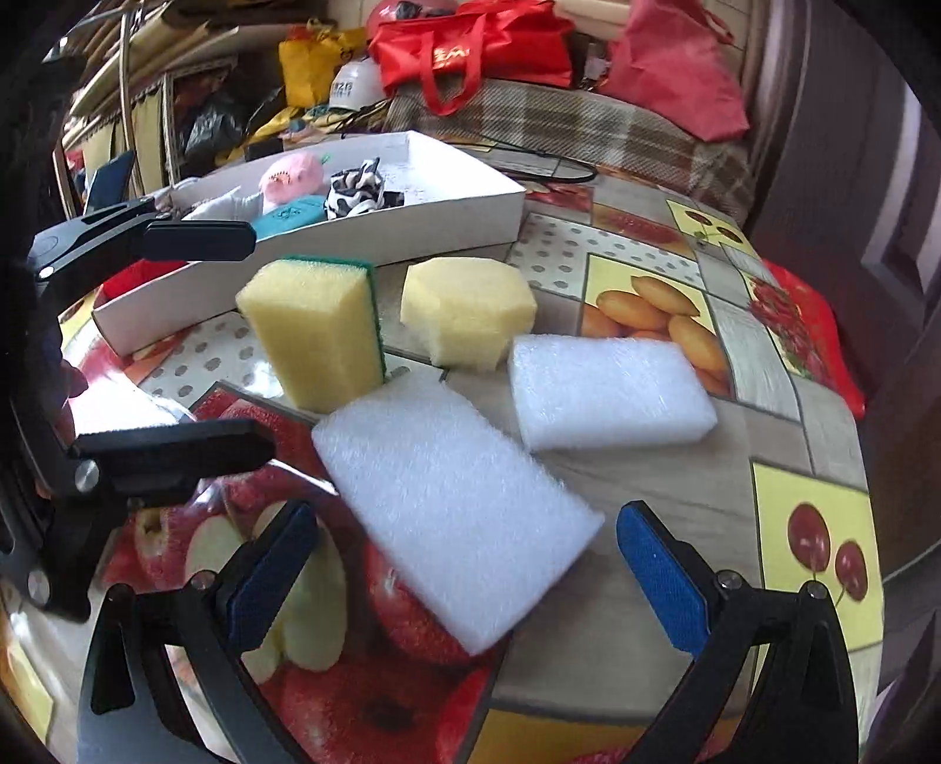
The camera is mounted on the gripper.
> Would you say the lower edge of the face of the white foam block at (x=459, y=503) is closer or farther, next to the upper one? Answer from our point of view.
closer
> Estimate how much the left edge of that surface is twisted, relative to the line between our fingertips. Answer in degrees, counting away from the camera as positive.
0
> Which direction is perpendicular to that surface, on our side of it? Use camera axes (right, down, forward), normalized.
x=0.01, y=-0.66, z=-0.75
